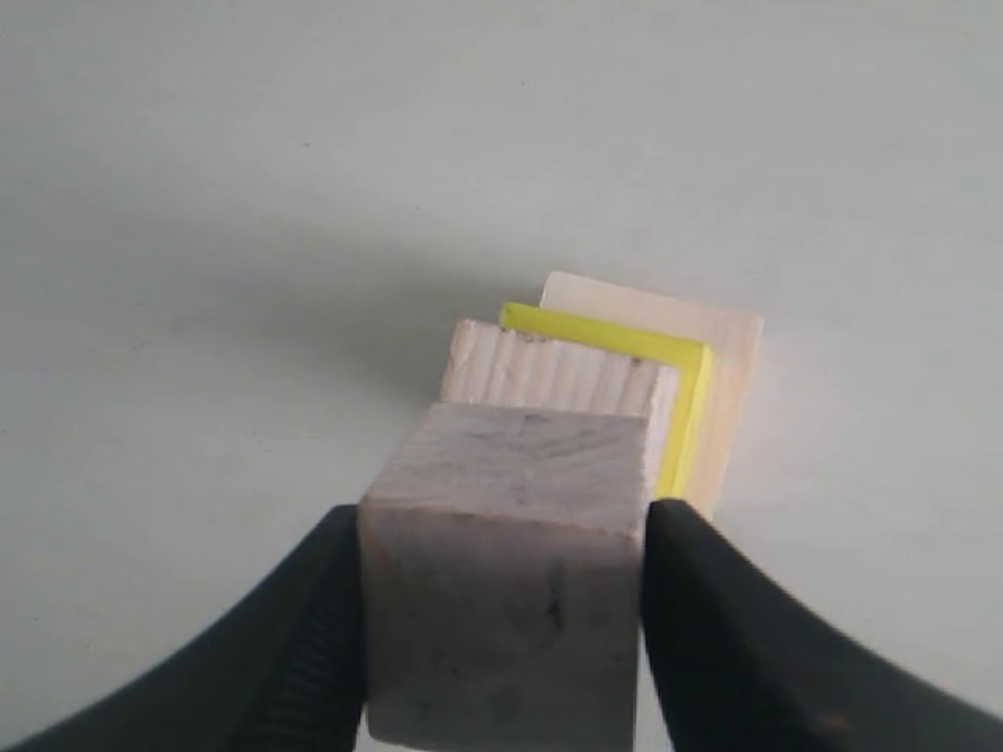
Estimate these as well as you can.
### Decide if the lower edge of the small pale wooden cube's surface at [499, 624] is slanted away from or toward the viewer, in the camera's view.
away

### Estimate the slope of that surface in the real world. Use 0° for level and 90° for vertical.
17 degrees

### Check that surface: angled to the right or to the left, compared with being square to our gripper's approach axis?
left

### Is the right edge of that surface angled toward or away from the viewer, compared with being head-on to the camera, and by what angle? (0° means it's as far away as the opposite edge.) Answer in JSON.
{"direction": "toward", "degrees": 14}

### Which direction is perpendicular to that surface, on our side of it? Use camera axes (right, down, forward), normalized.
[-0.20, 0.26, -0.94]

